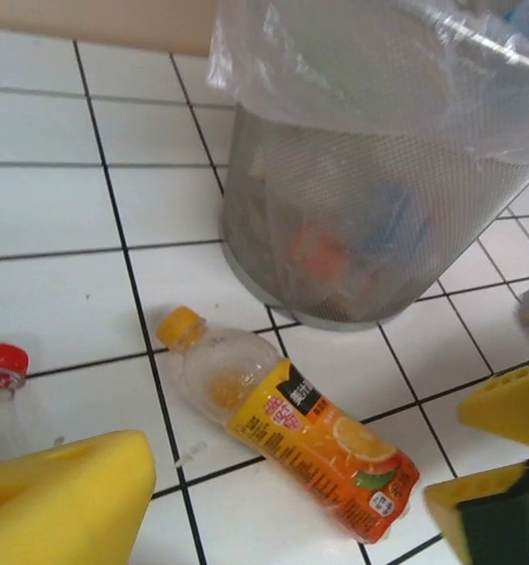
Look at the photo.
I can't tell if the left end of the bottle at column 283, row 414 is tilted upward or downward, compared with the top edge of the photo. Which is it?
Up
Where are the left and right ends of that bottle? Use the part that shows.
column 163, row 320 and column 404, row 509
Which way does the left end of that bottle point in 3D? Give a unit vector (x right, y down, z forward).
(-0.76, -0.58, 0.29)
